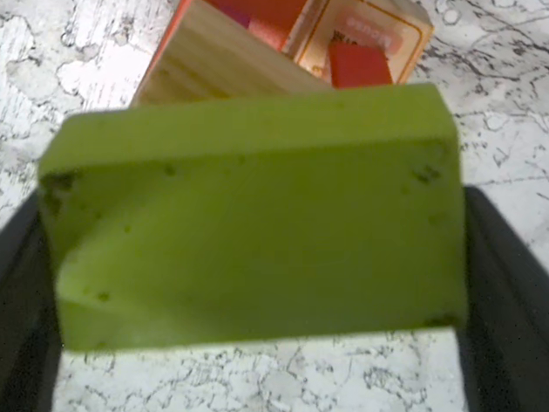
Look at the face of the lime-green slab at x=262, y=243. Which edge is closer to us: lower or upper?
Upper.
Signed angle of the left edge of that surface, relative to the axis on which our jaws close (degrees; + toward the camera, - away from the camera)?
-3
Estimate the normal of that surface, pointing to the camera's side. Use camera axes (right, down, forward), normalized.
x=-0.03, y=0.54, z=-0.84
